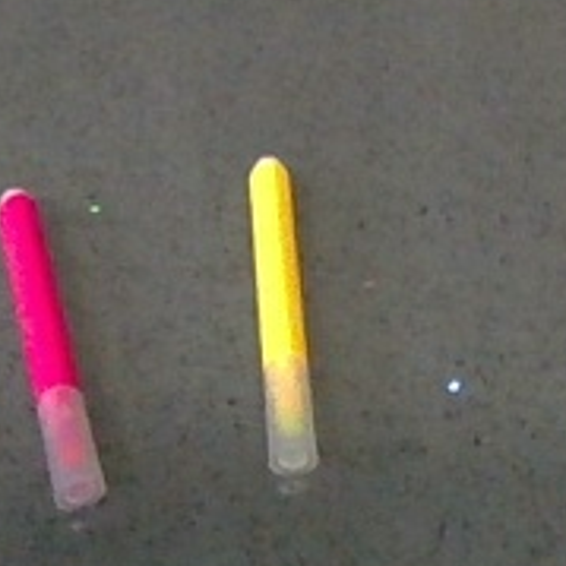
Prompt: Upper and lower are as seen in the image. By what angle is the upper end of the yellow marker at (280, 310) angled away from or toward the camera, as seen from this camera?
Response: away from the camera by 32°

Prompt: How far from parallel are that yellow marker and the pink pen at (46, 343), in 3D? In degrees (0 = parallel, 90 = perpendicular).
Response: 15°

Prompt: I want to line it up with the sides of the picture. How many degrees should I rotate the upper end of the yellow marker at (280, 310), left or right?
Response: turn it right by 5°

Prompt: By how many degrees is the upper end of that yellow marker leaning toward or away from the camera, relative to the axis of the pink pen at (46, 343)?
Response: toward the camera by 3°

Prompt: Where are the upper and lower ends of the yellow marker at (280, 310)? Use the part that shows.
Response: (267, 159) and (295, 473)

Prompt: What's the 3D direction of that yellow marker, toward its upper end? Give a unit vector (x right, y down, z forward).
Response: x=-0.08, y=-0.83, z=0.55

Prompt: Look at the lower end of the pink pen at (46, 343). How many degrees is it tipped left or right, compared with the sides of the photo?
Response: right by 12°

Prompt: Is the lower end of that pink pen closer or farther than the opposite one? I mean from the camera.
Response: closer

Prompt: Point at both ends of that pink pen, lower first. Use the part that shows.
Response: (82, 507) and (13, 189)

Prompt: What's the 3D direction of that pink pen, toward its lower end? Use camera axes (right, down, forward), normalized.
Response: x=0.32, y=0.74, z=-0.59

